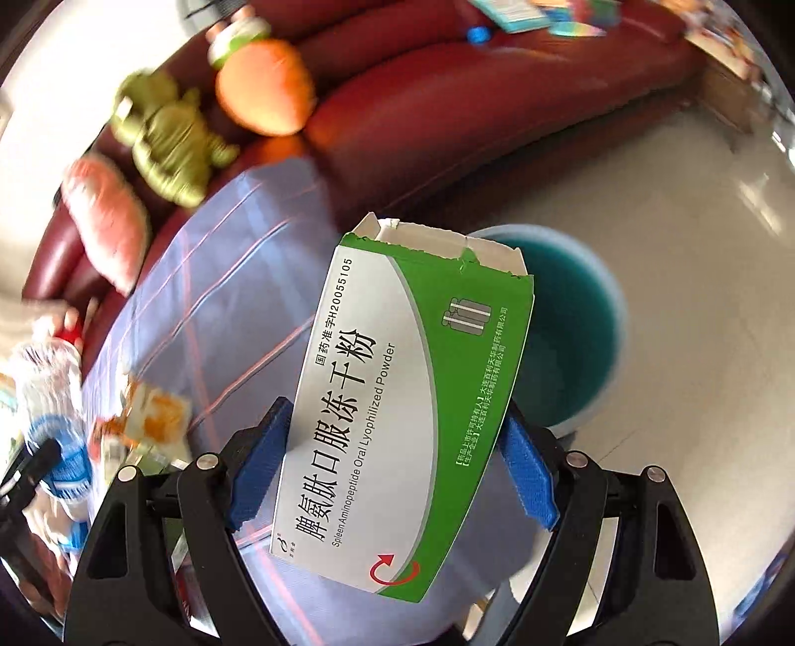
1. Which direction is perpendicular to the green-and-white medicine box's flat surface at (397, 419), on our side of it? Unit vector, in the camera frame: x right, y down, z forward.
(-0.15, -0.07, -0.99)
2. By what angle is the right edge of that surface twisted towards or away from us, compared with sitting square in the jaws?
Towards us by 10°
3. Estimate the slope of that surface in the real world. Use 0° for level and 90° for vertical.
22°
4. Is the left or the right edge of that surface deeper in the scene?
The left edge
